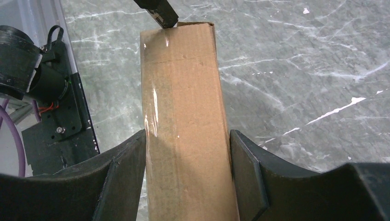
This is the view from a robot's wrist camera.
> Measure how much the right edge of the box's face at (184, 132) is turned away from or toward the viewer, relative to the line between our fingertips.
1 degree away
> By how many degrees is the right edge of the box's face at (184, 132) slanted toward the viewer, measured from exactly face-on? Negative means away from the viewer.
4
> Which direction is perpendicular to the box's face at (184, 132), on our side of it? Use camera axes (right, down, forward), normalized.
[-0.01, -0.21, -0.98]
